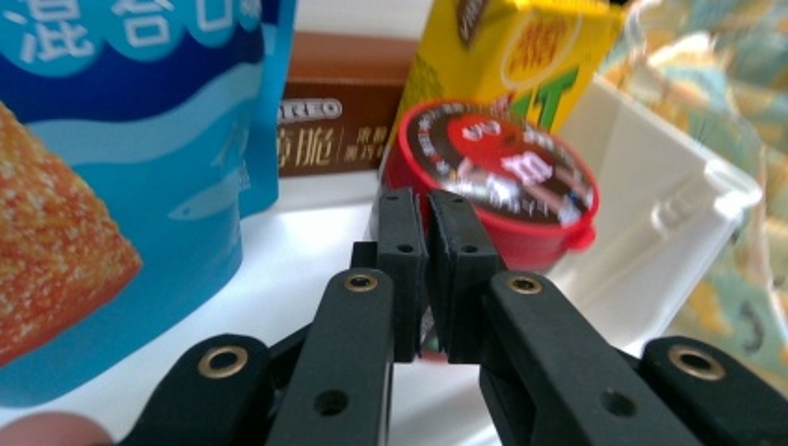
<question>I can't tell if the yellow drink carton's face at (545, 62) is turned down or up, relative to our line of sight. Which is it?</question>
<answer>down</answer>
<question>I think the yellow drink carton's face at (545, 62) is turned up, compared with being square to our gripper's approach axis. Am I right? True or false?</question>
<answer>false</answer>
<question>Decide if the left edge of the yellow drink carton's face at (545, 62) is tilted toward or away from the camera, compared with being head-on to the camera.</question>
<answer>toward</answer>
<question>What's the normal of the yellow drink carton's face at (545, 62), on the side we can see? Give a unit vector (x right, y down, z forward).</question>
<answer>x=0.45, y=0.70, z=-0.55</answer>
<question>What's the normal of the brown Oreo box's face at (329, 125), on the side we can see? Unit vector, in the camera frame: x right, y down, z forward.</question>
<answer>x=0.39, y=0.72, z=-0.57</answer>
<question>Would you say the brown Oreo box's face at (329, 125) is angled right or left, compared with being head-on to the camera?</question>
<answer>right</answer>
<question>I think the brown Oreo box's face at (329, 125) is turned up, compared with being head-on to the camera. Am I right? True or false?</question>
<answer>false</answer>
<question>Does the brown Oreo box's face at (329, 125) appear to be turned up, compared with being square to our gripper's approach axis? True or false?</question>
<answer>false</answer>
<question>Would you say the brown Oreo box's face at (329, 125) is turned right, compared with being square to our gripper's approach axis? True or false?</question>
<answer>true</answer>
